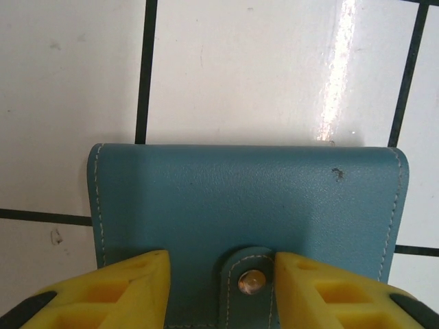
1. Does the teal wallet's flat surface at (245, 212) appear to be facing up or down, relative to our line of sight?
Down
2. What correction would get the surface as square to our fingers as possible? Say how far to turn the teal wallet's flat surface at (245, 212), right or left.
Turn it 3 degrees left
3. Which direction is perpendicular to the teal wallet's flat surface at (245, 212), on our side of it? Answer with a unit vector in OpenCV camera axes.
(0.05, 0.13, -0.99)
